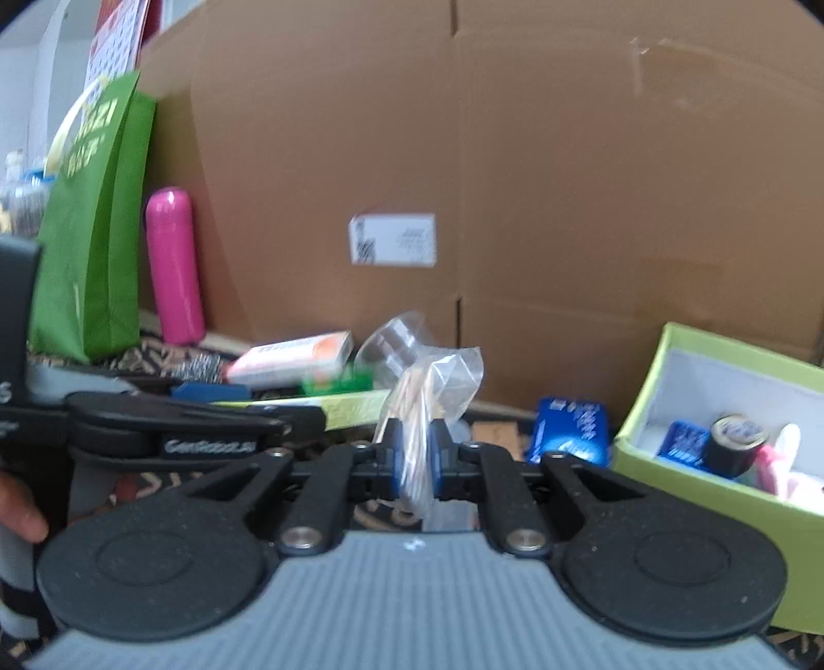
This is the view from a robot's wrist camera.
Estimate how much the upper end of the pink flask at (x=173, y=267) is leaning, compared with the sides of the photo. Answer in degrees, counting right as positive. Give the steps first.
Ends: upper (x=166, y=188); lower (x=186, y=345)
Result: -7
